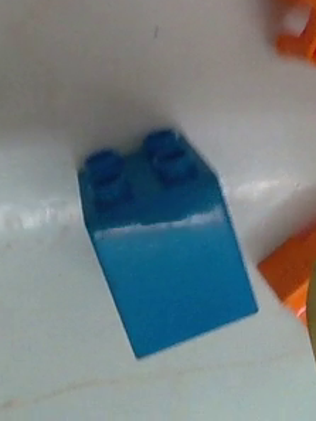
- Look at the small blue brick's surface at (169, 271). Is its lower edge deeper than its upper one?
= yes
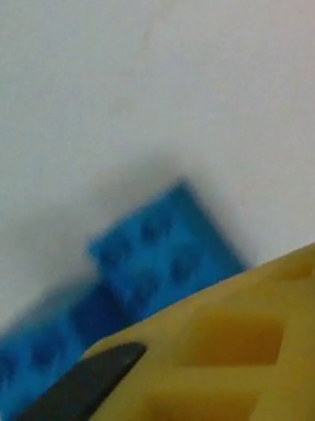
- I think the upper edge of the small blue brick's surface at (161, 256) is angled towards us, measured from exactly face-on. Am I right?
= yes
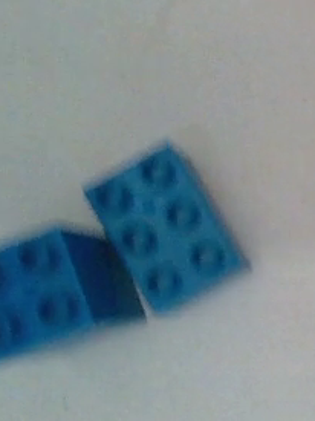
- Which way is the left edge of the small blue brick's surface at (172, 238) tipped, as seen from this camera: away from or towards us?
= away
